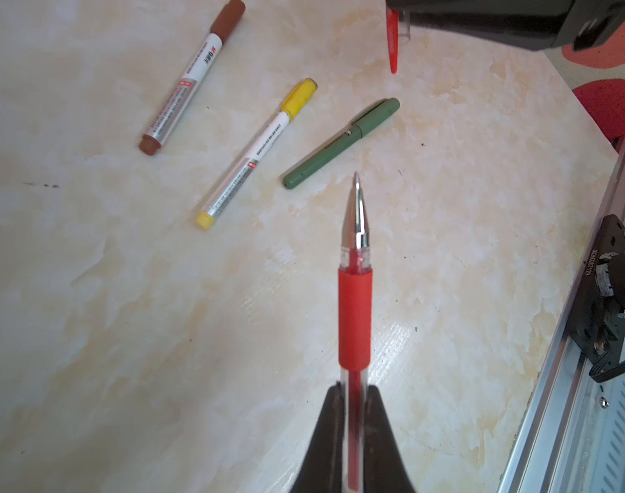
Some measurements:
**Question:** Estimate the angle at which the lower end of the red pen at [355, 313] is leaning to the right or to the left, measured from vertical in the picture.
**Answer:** 1 deg left

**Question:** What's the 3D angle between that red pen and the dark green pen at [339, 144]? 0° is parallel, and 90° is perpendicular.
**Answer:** 56 deg

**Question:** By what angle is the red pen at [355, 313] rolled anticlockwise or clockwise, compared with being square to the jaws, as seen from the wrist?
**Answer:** 1 deg clockwise

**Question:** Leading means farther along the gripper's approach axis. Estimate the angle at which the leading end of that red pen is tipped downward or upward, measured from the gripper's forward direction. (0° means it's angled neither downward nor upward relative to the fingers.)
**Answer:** 72 deg up

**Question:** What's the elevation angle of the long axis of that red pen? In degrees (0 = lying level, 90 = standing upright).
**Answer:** 23 deg

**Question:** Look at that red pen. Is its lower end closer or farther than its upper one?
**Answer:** farther

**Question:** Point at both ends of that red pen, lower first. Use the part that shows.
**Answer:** [351, 492] and [358, 172]

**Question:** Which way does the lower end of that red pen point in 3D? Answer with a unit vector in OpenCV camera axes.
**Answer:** x=0.00, y=0.99, z=0.16

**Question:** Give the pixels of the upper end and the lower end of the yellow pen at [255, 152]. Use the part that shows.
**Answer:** [312, 79] and [198, 226]

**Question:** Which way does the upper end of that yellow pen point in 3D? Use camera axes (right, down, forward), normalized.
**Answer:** x=0.48, y=-0.81, z=0.34

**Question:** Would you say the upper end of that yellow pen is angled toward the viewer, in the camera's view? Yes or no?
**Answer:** no

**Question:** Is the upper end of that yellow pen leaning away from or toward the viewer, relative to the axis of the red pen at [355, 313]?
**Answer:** away

